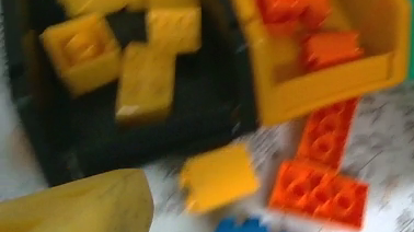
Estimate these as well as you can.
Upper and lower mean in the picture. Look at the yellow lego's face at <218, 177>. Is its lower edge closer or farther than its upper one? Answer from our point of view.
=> closer
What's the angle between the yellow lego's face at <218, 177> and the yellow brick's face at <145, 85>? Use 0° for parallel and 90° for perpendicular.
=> 1°
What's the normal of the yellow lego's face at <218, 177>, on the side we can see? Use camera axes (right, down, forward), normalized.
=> [0.01, -0.30, -0.95]
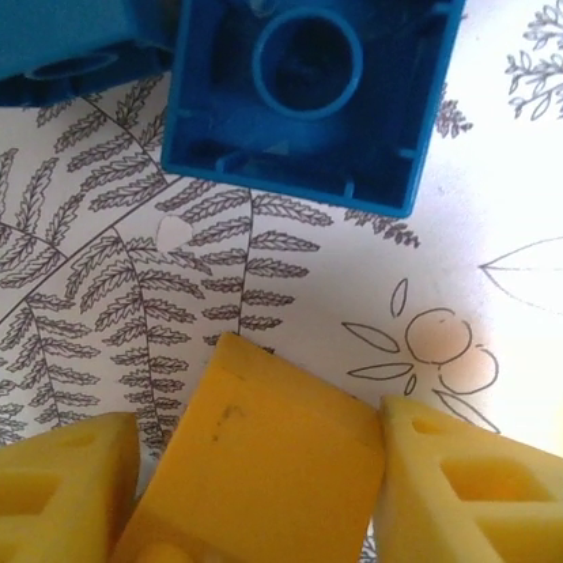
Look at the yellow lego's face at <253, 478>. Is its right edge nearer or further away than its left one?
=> further away
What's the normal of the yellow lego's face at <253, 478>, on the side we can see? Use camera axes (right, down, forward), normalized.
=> [0.19, -0.28, -0.94]
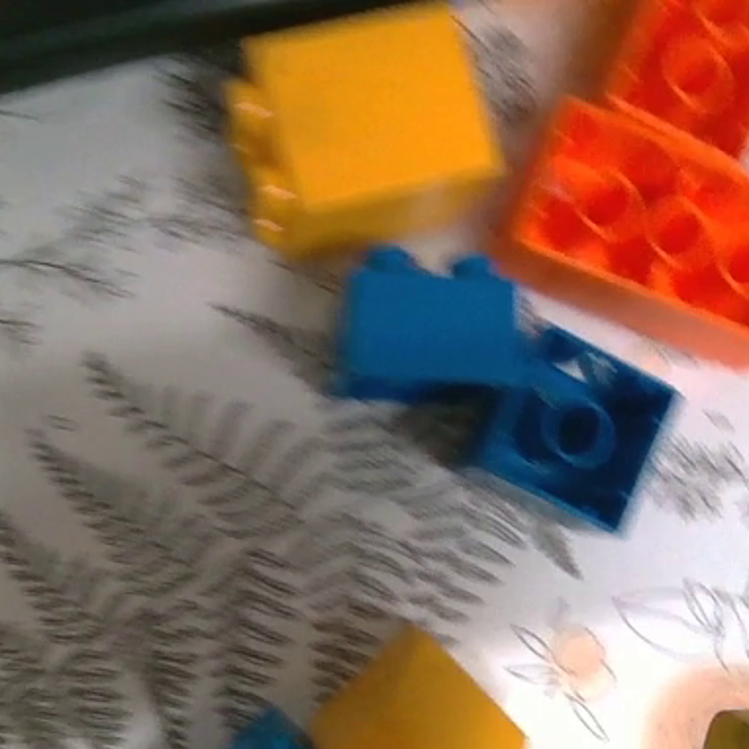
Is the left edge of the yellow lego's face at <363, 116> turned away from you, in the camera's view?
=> no
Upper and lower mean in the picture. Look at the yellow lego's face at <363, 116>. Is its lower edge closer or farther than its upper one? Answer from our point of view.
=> closer
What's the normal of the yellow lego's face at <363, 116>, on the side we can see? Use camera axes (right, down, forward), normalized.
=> [0.18, -0.15, -0.97]
